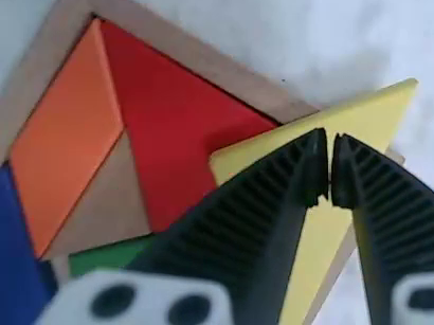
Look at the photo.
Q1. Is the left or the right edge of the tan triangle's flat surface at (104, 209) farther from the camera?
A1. The left edge

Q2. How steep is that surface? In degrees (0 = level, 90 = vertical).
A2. 1°

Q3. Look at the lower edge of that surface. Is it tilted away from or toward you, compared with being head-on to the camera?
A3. Away from me

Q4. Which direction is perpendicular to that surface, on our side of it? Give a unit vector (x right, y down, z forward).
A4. x=-0.12, y=0.29, z=-0.95

